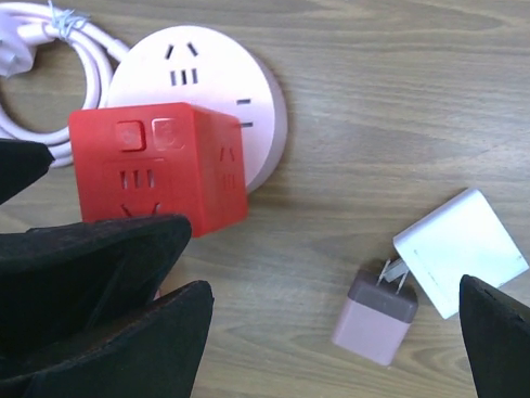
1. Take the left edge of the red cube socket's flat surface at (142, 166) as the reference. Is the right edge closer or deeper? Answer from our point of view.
Closer
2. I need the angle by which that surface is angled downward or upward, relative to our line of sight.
3° down
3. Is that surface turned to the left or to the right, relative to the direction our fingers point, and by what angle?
7° left
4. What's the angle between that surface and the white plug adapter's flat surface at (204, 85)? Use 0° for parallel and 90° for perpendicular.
1°
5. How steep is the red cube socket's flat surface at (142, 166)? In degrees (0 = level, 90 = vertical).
1°
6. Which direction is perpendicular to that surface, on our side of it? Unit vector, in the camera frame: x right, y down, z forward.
x=-0.28, y=0.10, z=-0.96
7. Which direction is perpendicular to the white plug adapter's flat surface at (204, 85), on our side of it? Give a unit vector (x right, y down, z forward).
x=-0.27, y=0.07, z=-0.96
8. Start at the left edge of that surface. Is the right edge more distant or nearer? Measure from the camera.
Nearer
